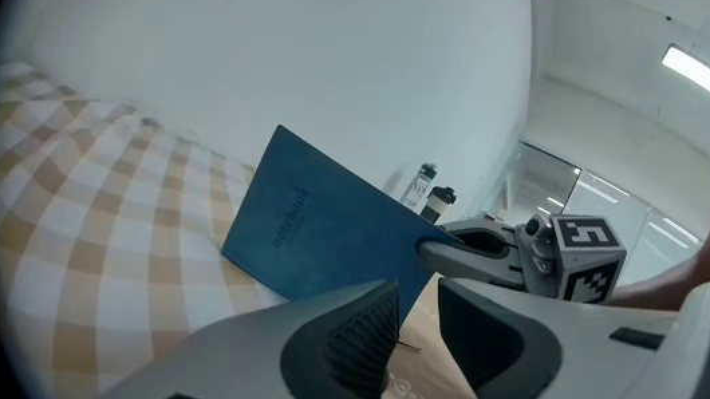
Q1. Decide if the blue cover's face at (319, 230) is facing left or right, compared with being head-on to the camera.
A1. Left.

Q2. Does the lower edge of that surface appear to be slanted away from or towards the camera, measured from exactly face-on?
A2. Away from the camera.

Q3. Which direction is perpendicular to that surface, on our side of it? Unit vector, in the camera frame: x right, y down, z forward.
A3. [-0.14, 0.25, -0.96]

